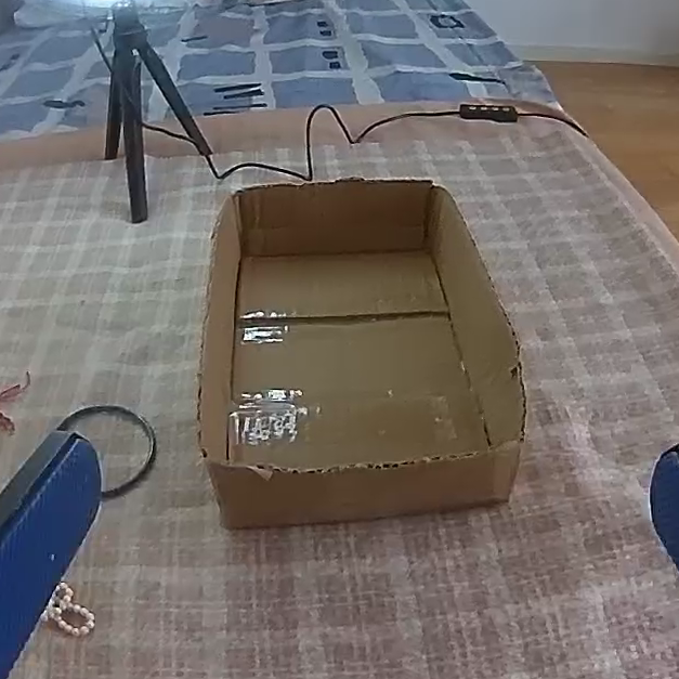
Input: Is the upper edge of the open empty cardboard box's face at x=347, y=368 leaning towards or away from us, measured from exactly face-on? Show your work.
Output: Normal (right, down, forward): [-0.02, -0.72, -0.69]
Result: Away.
